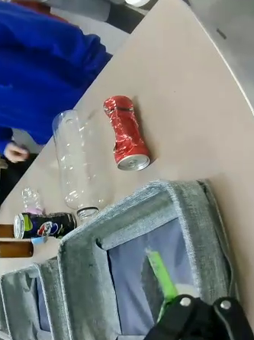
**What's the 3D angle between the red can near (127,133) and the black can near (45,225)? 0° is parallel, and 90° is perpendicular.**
86 degrees.

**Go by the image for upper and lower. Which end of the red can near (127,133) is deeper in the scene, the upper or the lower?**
Upper.

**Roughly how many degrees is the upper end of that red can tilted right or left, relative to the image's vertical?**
14 degrees left.

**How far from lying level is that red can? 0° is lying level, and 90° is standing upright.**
1 degree.

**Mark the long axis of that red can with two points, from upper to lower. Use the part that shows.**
(117,95) and (136,171)

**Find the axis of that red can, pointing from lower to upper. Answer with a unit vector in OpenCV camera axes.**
[-0.19, -0.89, 0.41]

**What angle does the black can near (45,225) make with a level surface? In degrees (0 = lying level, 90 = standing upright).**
84 degrees.

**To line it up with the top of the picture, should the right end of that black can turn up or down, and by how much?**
Turn it 4 degrees down.

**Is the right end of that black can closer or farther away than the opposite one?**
Farther away.

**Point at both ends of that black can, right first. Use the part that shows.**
(76,223) and (14,227)

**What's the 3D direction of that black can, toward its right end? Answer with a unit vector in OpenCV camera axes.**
[0.80, 0.02, 0.60]

